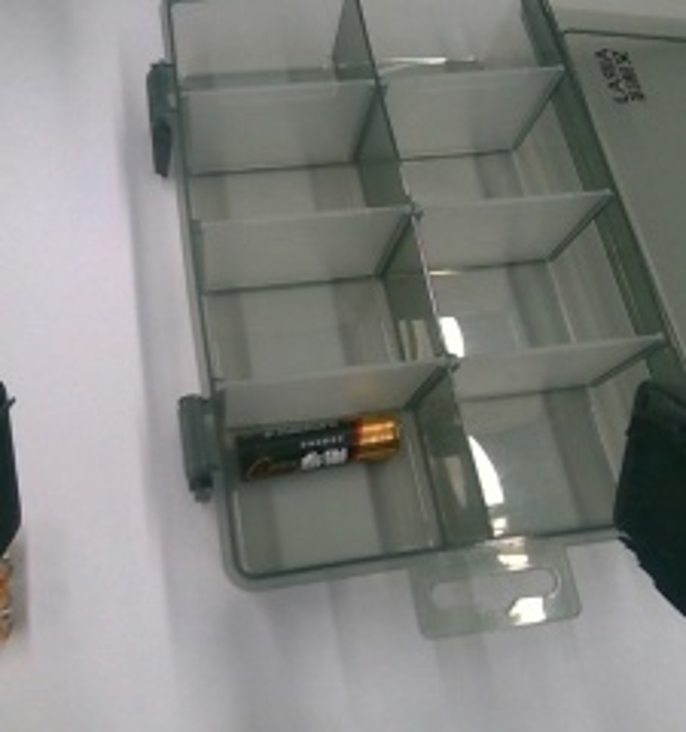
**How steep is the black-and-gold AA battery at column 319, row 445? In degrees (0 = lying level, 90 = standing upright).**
4 degrees

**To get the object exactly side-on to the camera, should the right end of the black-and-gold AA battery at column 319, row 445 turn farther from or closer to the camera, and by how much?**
turn it 7 degrees closer to the camera

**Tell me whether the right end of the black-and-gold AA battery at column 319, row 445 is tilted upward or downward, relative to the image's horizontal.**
upward

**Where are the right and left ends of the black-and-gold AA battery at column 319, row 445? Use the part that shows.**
column 400, row 433 and column 239, row 457

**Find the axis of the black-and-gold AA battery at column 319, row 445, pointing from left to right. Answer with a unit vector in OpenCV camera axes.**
x=0.98, y=-0.14, z=0.17

